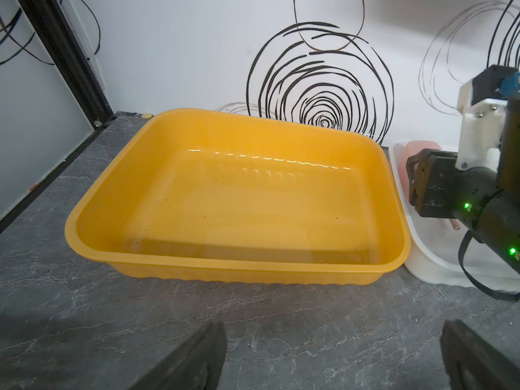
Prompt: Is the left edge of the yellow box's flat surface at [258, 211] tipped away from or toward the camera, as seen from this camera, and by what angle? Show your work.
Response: Normal (right, down, forward): (-0.03, -0.66, -0.75)
Result: 3° away

